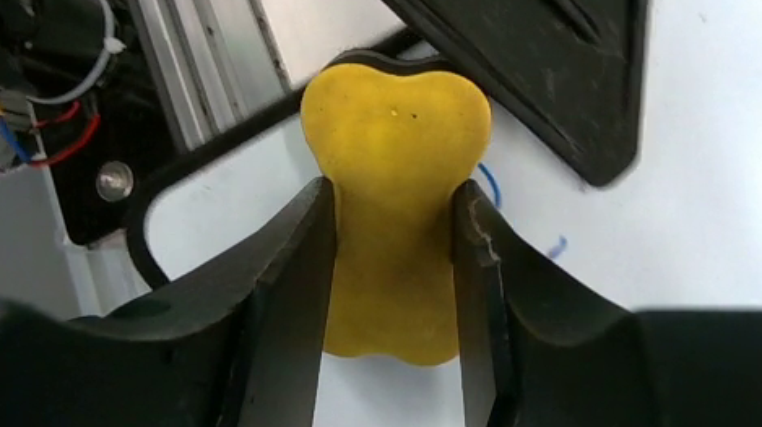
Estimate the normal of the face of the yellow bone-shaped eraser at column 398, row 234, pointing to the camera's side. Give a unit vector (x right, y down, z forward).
(-0.07, 0.49, -0.87)
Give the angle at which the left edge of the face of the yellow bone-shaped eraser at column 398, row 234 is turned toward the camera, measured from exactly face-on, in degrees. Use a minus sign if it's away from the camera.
-3
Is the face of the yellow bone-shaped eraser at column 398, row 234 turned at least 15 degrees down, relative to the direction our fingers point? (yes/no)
No
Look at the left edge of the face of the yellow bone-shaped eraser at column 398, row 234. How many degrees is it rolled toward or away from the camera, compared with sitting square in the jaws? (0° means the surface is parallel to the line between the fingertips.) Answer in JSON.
{"direction": "away", "degrees": 1}
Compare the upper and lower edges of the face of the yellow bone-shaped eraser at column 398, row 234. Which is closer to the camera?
The upper edge
